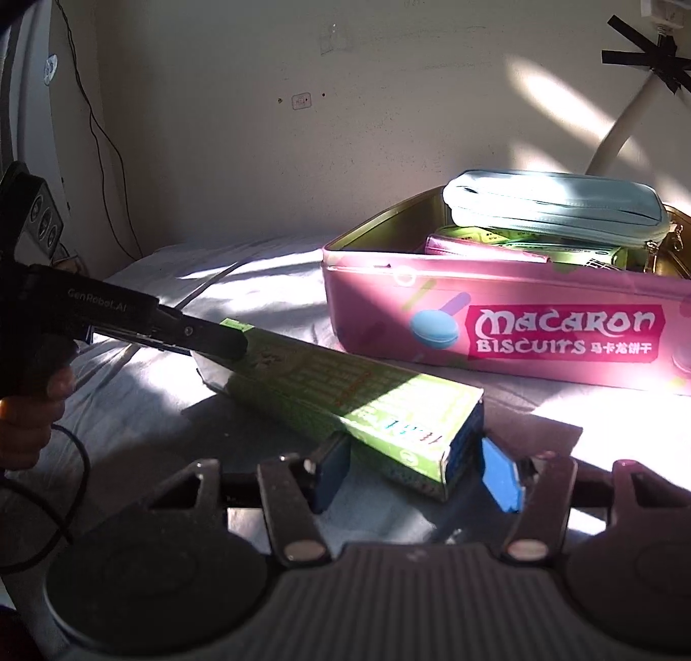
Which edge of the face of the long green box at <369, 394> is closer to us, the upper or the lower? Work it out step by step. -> Normal (right, down, forward): (-0.23, -0.80, -0.55)
Result: Lower.
